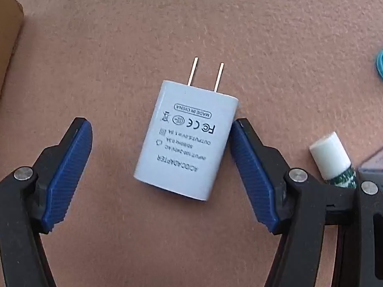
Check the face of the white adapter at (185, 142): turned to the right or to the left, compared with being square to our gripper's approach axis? left
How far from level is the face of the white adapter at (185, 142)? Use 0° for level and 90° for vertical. 4 deg
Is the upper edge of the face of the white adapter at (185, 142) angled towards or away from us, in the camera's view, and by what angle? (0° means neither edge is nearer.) 1 deg towards
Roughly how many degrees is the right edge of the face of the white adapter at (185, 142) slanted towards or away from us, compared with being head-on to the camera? 6 deg towards
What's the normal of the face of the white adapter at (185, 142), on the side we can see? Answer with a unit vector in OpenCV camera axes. [-0.07, 0.02, -1.00]
